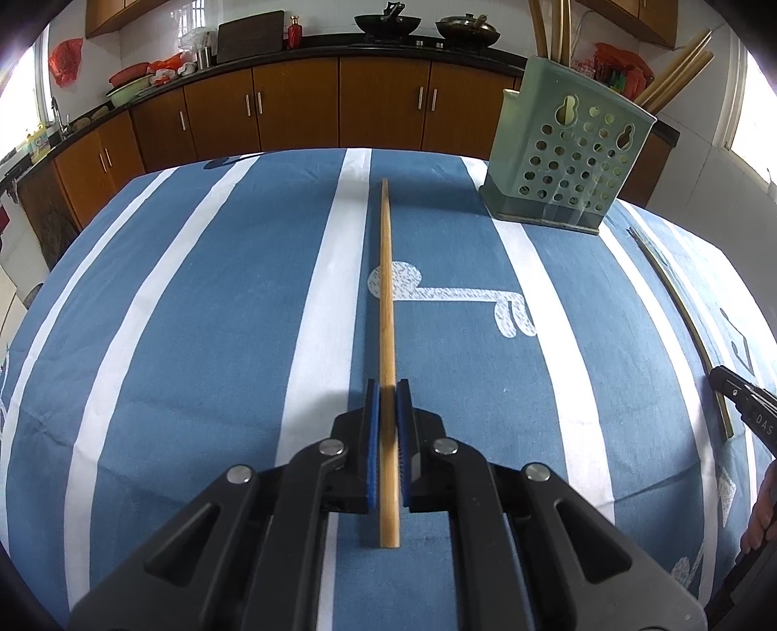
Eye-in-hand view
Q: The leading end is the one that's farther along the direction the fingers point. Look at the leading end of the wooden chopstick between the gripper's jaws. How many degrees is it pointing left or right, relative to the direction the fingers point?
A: 0°
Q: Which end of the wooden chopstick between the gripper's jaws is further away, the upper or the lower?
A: upper
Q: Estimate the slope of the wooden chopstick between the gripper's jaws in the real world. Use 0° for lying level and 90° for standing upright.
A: 2°
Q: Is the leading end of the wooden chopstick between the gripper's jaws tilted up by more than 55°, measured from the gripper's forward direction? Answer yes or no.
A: no
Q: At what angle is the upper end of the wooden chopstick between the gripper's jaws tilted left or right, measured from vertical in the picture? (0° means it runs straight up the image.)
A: left by 1°
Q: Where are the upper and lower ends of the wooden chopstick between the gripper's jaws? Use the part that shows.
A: 385,178 and 389,547
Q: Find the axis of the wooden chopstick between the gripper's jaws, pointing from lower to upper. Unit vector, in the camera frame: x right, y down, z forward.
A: (-0.01, -0.76, 0.65)
